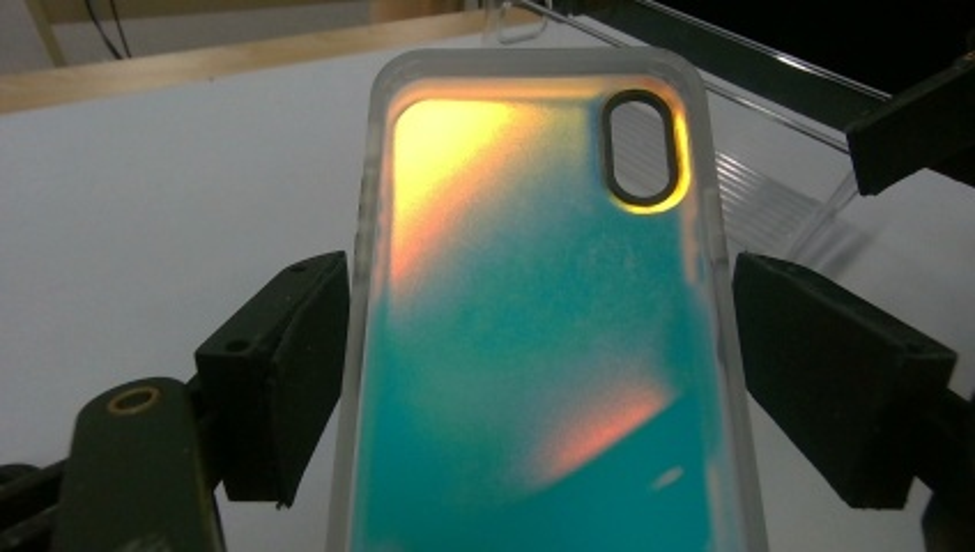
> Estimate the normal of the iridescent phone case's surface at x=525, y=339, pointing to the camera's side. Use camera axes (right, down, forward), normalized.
[0.00, -0.31, -0.95]
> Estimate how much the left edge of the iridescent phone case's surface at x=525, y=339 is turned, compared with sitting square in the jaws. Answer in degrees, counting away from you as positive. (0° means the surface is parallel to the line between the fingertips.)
0
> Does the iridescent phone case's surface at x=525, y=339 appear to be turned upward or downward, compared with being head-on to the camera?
up
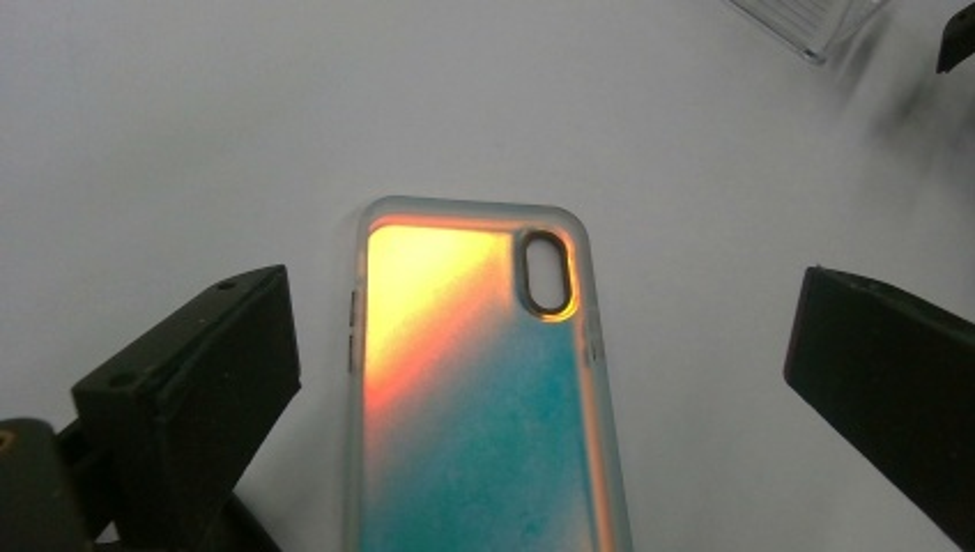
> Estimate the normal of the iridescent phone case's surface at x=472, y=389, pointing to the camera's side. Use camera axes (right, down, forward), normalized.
[0.23, -0.39, -0.89]
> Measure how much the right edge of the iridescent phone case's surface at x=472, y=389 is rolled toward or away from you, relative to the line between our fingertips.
13 degrees away
